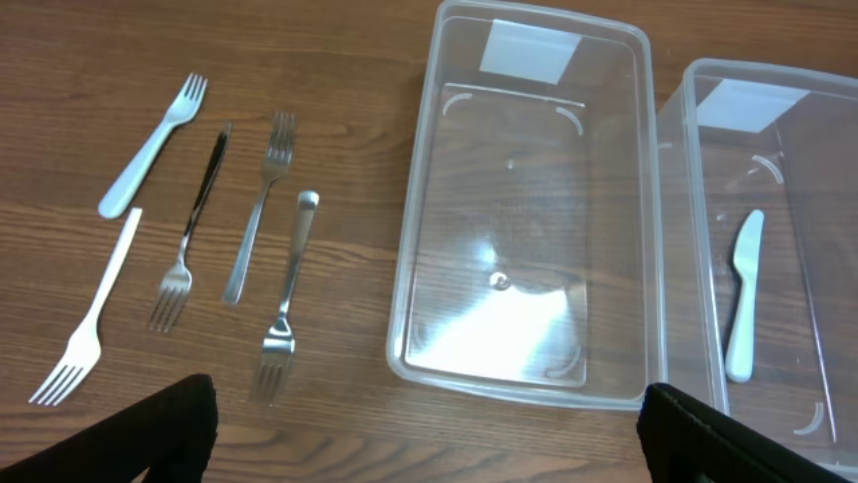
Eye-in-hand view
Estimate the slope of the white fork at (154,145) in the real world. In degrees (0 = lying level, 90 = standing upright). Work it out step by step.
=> Ends: lower (103,216); upper (203,78)
Axis, upper to lower (right, down, forward): x=-0.36, y=0.87, z=-0.35
Up: x=0.08, y=-0.33, z=-0.94
Result: 1 degree
